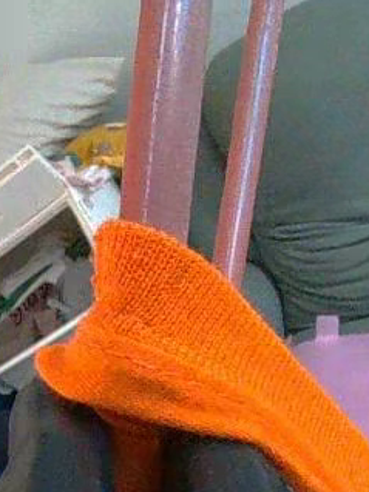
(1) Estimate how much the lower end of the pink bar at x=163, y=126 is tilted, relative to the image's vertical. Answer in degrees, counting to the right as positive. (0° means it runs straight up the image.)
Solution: -5
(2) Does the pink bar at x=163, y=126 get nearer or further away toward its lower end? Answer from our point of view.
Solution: Nearer
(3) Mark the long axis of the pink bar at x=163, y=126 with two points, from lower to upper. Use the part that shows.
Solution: x=152, y=238 and x=175, y=0
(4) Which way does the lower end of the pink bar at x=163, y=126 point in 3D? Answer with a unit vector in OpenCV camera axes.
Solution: (-0.08, 0.97, -0.22)
